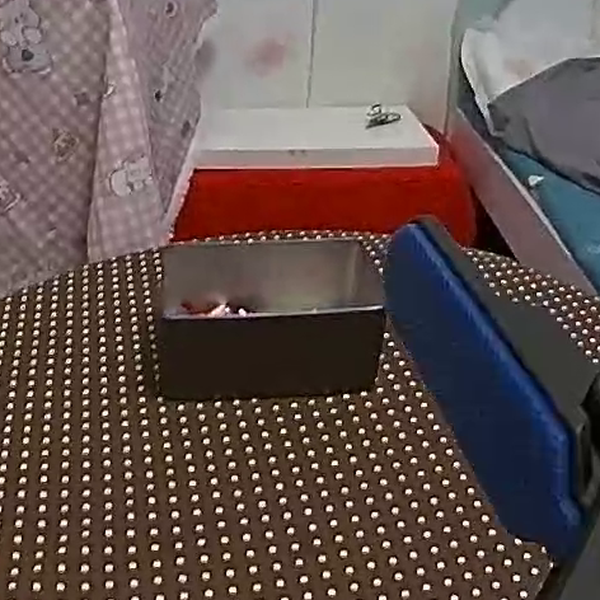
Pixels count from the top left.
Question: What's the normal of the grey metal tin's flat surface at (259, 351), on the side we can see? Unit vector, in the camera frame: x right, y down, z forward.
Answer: [0.10, 0.53, -0.84]

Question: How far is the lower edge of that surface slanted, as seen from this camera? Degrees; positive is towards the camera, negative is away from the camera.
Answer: -36

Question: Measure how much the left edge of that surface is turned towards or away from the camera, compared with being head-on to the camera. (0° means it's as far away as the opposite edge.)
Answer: 3° towards the camera.

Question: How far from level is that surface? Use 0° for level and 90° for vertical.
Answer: 89°.

